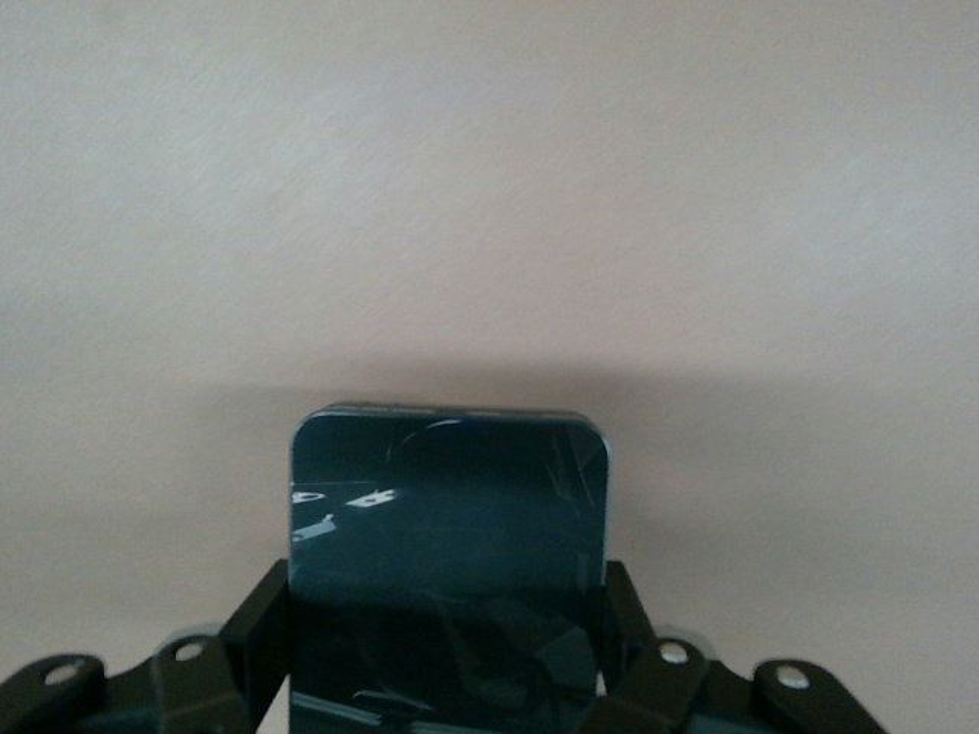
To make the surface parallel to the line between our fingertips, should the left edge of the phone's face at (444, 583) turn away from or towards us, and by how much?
turn it away from us by 1 degree
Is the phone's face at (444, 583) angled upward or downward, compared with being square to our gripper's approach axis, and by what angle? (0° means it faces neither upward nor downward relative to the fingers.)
upward by 4 degrees
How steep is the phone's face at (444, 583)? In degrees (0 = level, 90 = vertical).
7 degrees
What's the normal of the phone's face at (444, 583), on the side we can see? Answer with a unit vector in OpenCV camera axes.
[0.02, 0.04, -1.00]
